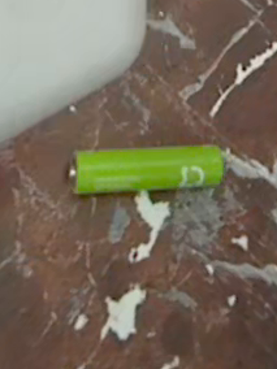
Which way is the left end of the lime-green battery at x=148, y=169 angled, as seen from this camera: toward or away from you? toward
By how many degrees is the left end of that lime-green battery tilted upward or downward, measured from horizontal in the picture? 3 degrees down
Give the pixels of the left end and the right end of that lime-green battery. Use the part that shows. x=70, y=173 and x=224, y=166
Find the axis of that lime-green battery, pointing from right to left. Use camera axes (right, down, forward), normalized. [-0.97, 0.03, -0.25]
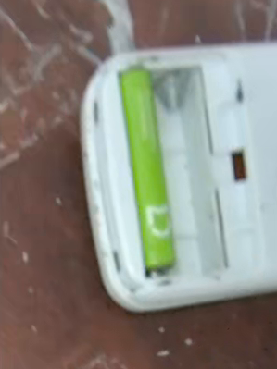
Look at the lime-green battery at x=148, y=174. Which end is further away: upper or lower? upper
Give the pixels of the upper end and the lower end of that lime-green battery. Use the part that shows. x=133, y=67 and x=162, y=271
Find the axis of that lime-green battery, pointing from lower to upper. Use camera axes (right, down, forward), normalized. [-0.20, -0.92, 0.33]
